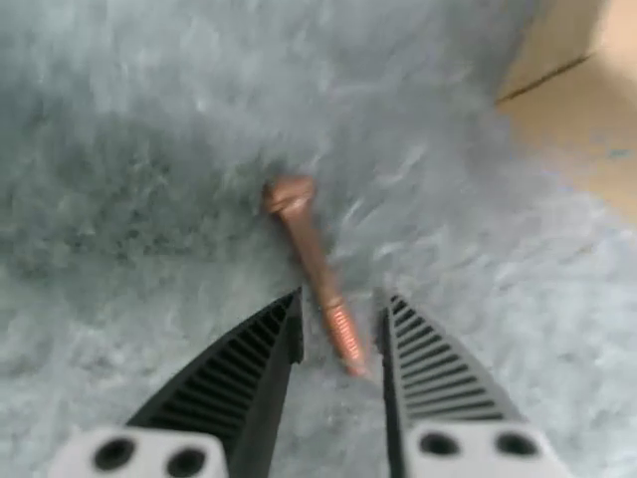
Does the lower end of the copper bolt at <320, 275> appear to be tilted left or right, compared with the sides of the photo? Right.
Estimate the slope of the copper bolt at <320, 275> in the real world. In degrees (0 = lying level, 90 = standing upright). 0°.
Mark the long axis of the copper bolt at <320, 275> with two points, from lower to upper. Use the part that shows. <361, 377> and <279, 176>
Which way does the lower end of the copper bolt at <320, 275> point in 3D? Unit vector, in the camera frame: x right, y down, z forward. (0.38, 0.93, 0.02)
